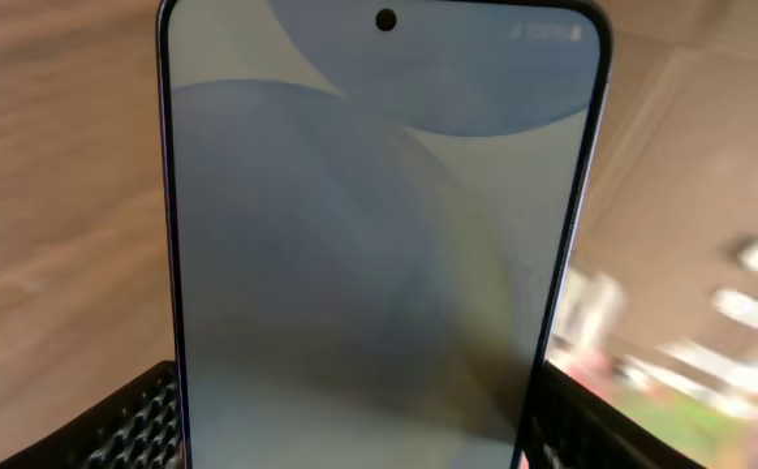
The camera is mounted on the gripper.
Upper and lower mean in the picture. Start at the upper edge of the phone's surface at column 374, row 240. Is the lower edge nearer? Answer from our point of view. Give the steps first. Normal (right, down, forward): (0.04, 0.28, -0.96)
Result: no
